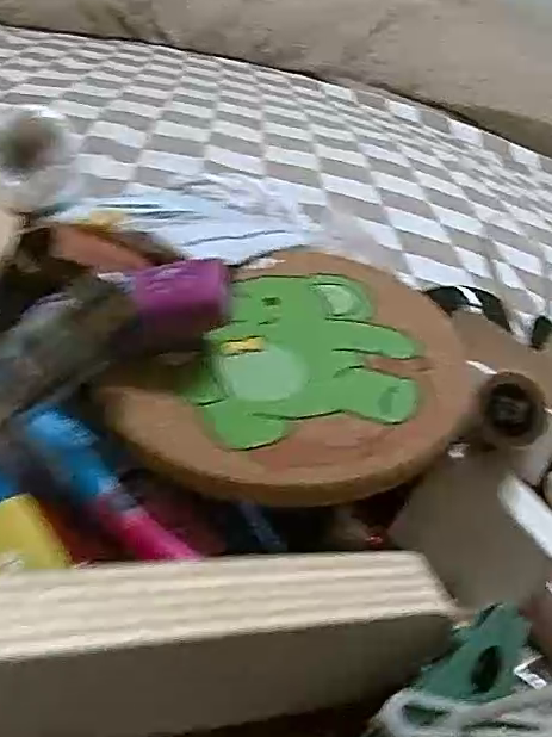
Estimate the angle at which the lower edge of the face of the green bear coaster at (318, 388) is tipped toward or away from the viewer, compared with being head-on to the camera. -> toward by 47°
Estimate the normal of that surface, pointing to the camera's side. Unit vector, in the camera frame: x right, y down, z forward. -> (0.00, -0.75, -0.66)
